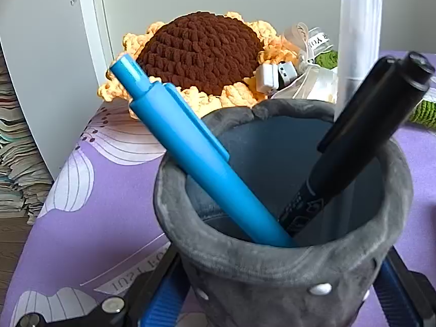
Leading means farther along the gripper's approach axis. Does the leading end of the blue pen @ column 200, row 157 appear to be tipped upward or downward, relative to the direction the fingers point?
down
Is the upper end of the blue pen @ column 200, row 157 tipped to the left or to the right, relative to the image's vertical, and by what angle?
left by 40 deg
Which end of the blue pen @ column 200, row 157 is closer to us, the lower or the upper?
upper
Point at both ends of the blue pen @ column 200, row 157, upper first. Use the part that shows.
column 121, row 57 and column 285, row 254
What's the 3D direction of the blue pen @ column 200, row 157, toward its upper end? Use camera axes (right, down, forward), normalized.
(-0.58, -0.70, -0.42)
